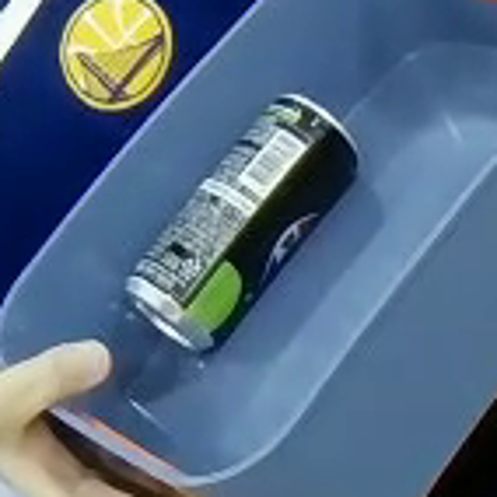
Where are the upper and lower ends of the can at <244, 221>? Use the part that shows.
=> <332, 115> and <160, 330>
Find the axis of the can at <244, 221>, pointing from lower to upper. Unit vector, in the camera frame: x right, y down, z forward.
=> (0.61, -0.77, 0.19)
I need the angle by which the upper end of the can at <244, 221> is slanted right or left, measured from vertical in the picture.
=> Right by 39°.
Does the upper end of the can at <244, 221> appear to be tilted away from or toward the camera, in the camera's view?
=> Away from the camera.
